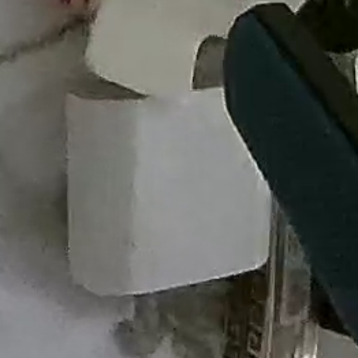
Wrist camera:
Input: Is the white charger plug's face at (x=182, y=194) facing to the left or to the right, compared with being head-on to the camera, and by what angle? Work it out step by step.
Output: Normal (right, down, forward): [0.46, 0.21, -0.86]
Result: to the right by 29°
